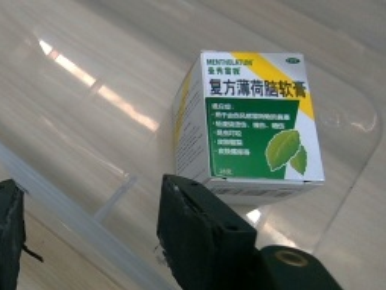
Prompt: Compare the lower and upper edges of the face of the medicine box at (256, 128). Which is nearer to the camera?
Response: The lower edge

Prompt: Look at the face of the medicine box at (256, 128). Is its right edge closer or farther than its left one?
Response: Farther

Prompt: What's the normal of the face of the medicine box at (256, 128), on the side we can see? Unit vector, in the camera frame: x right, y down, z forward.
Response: x=0.31, y=-0.38, z=-0.87

